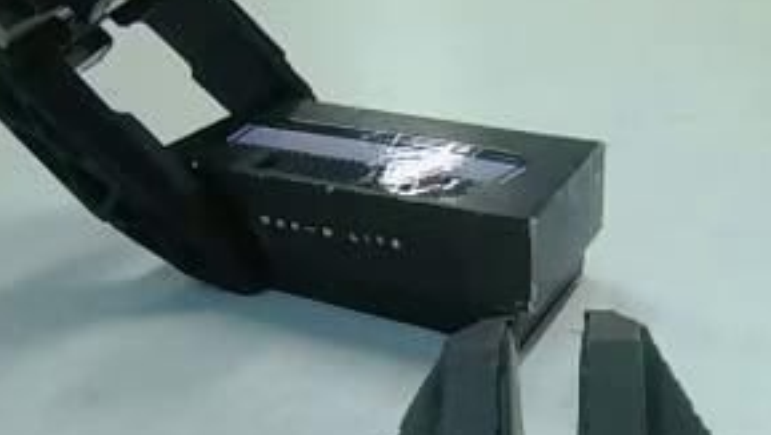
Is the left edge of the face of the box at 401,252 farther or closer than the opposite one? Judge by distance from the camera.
farther
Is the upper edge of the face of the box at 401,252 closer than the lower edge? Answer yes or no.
yes
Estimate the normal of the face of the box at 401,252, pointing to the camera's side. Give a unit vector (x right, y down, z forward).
[-0.56, 0.30, -0.77]
